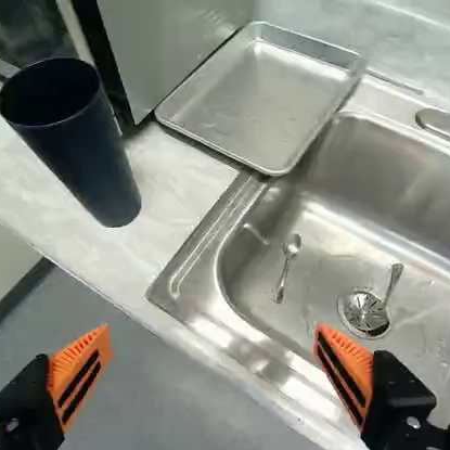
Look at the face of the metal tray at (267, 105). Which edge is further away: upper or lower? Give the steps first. Normal (right, down, forward): [0.02, -0.53, -0.85]
Result: The upper edge.
